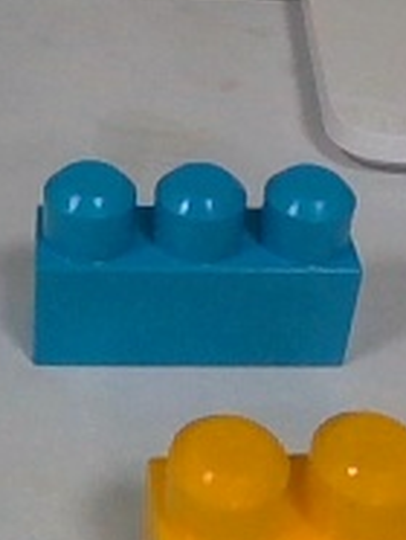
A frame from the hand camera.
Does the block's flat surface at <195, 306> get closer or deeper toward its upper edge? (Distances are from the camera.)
closer
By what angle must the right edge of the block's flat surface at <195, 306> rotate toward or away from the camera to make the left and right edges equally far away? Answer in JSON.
{"turn": "toward", "degrees": 8}
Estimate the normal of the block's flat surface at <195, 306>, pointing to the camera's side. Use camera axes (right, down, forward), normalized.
[0.12, 0.62, -0.78]
